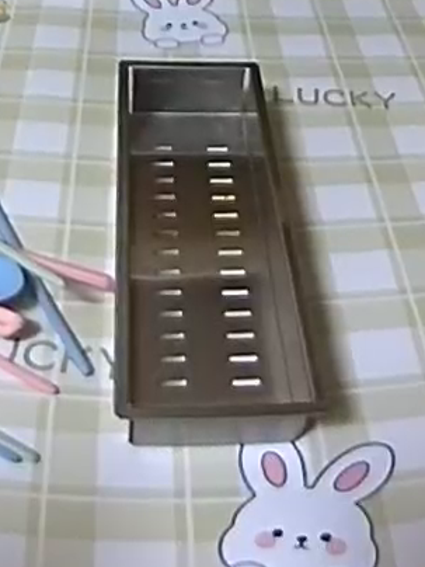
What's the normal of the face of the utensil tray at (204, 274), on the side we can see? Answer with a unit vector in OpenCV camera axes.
x=0.07, y=-0.65, z=-0.76
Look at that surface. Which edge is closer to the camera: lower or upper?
lower
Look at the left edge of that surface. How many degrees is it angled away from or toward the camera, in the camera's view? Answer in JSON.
{"direction": "toward", "degrees": 5}
